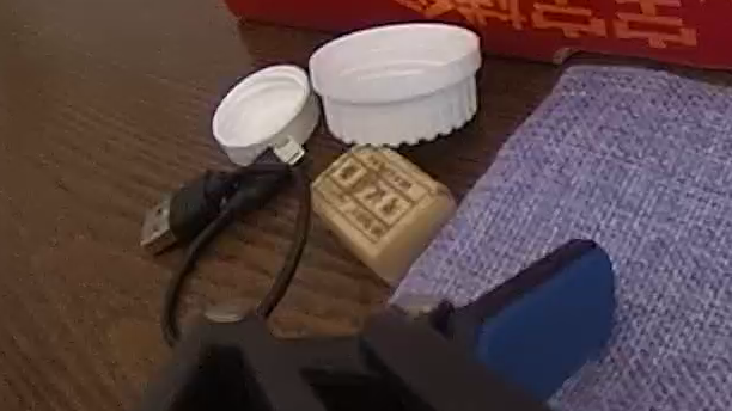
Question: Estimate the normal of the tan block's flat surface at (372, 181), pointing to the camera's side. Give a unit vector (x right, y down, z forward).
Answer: (-0.41, -0.63, -0.66)

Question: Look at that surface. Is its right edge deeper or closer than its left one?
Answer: Closer

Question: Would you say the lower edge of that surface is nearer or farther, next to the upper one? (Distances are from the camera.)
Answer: Nearer

